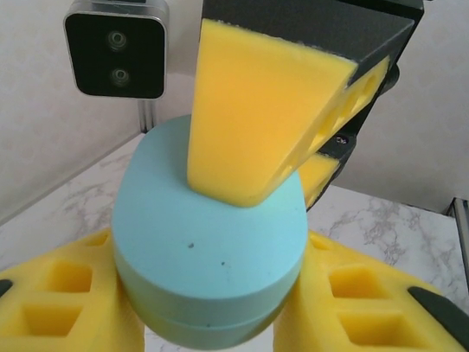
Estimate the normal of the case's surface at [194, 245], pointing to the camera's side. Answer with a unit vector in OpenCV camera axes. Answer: (0.11, -0.67, -0.73)
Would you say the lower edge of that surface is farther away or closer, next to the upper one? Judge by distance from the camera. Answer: Closer
